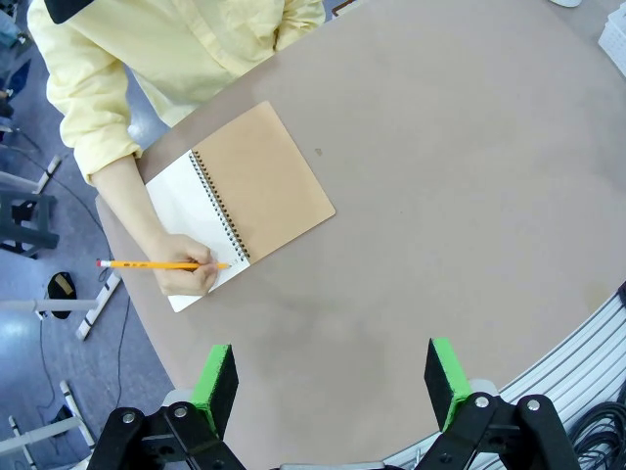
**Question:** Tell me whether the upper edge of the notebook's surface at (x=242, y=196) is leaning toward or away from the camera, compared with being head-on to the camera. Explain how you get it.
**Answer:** Normal (right, down, forward): x=-0.18, y=-0.12, z=-0.97
Result: Away

